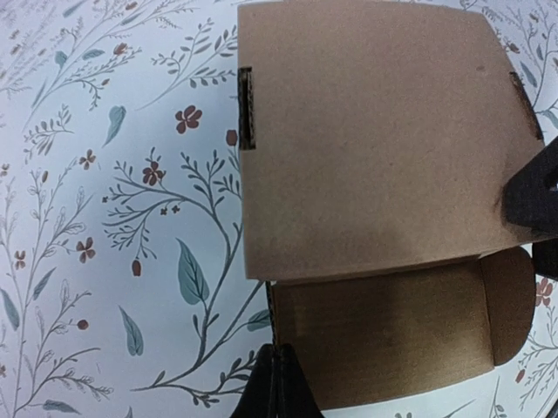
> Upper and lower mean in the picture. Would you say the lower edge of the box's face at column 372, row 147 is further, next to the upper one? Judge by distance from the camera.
no
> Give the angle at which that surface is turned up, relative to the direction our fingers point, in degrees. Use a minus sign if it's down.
39
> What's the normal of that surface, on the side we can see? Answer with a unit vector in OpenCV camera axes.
[-0.04, -0.23, -0.97]
